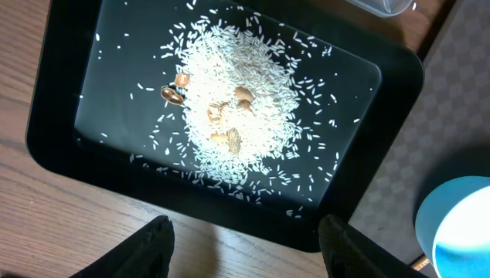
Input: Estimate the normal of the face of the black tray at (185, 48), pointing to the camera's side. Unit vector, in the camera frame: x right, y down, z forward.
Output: (0.04, 0.26, -0.96)
